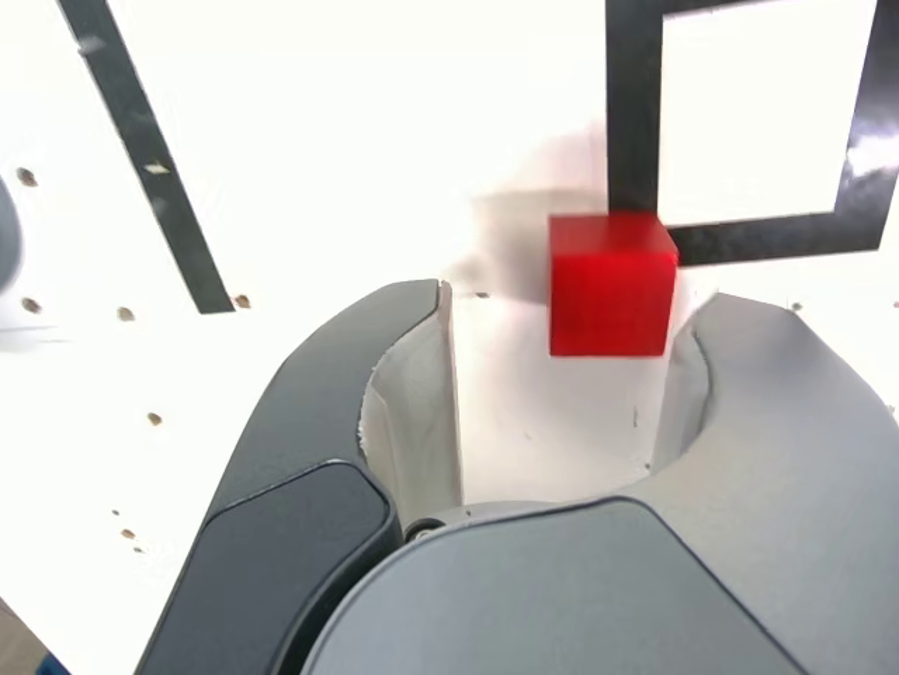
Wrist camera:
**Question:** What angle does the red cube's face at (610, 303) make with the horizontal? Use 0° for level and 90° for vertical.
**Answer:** 2 deg

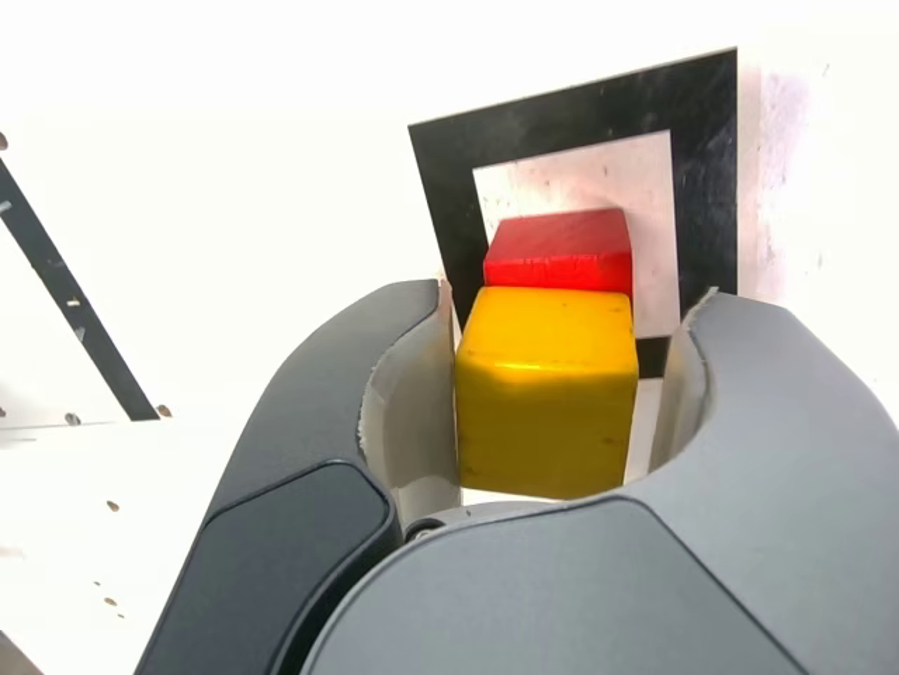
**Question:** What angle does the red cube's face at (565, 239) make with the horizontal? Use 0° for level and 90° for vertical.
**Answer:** 88 deg

